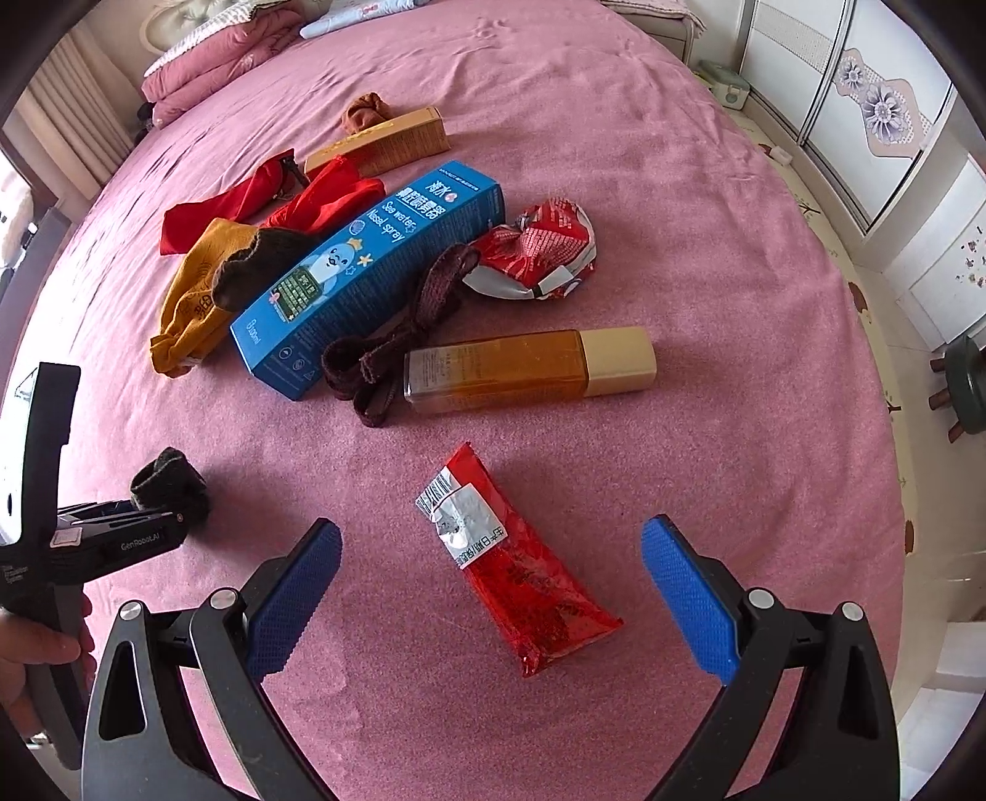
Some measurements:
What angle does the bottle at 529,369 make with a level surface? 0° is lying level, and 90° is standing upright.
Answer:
1 degree
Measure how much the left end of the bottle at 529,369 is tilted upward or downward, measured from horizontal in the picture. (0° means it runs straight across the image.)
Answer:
7 degrees down
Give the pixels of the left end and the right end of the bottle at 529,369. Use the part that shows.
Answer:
403,387 and 655,355
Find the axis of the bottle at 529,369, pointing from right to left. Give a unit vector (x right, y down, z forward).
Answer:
(-0.99, 0.13, 0.04)
